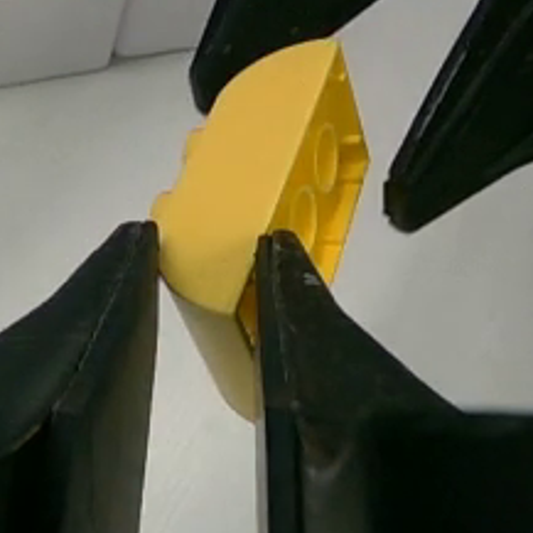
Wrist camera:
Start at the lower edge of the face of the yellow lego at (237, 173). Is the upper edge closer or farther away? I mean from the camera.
Farther away

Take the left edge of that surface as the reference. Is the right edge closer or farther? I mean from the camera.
Closer

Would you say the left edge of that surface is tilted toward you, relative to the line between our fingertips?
No

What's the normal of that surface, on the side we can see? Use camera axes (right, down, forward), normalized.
x=-0.28, y=-0.59, z=-0.76

